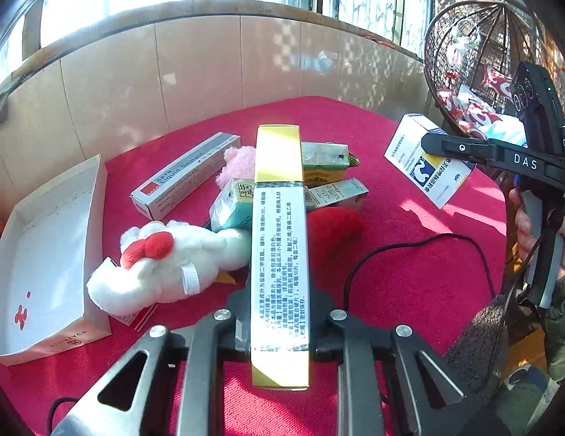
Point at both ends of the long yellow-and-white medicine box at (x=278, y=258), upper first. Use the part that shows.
(x=278, y=124) and (x=278, y=390)
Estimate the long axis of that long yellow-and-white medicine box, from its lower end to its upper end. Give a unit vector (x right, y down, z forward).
[0.00, -0.92, 0.38]
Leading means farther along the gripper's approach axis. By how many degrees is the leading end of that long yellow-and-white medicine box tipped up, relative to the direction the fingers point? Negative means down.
52
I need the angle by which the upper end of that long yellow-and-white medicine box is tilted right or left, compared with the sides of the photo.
0°
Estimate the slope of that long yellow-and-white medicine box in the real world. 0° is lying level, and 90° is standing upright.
22°
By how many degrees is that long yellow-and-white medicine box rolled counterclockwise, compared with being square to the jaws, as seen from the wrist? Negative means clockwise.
0
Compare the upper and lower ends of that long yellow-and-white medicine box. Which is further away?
Upper
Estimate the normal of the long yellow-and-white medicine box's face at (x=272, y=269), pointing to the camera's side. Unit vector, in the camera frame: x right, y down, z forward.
[-0.01, -0.38, -0.93]
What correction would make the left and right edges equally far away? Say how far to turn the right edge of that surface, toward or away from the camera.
Turn it away from the camera by 3°
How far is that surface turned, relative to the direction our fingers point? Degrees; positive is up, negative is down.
38
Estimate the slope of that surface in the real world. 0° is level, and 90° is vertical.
22°
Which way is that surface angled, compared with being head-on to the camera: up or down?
Up
